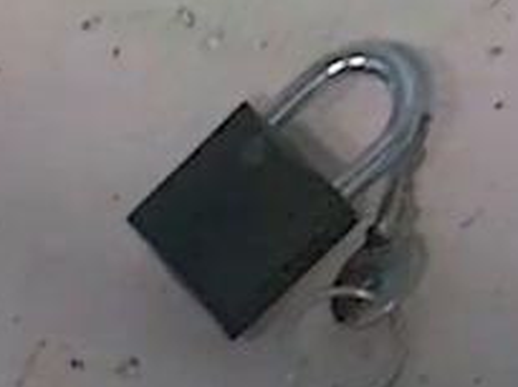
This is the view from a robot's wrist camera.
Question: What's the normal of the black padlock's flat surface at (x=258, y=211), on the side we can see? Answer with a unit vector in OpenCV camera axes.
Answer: x=-0.32, y=-0.48, z=-0.82

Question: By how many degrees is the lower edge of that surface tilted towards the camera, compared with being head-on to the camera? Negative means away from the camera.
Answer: 30

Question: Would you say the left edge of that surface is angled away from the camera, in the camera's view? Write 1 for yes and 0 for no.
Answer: 1

